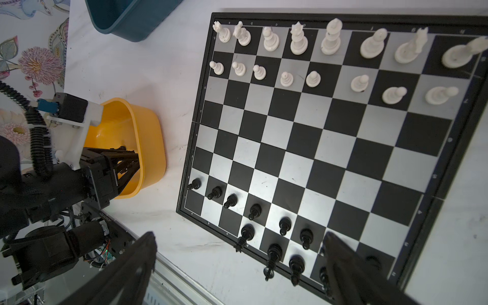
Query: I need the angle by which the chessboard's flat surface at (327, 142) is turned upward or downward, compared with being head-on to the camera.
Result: Down by 3°.
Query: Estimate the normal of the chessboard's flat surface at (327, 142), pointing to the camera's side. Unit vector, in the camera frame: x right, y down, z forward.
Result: [-0.37, 0.10, -0.92]
